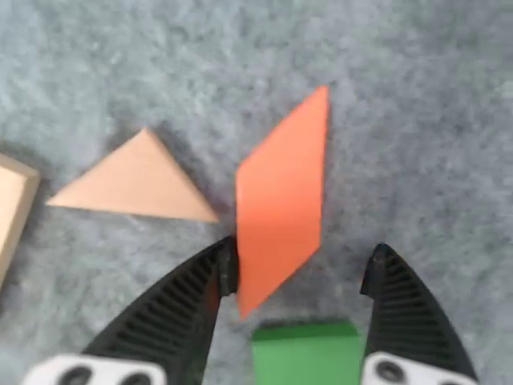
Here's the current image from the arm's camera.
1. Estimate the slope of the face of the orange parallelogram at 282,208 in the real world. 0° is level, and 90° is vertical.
5 degrees
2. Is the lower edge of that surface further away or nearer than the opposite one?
further away
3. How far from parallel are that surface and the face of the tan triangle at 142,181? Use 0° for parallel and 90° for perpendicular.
7 degrees
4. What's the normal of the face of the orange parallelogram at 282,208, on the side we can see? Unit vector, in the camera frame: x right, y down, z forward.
[0.01, 0.24, -0.97]
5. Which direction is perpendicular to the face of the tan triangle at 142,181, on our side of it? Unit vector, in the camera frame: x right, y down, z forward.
[0.12, 0.21, -0.97]
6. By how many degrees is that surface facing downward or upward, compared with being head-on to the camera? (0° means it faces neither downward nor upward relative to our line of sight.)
11 degrees down
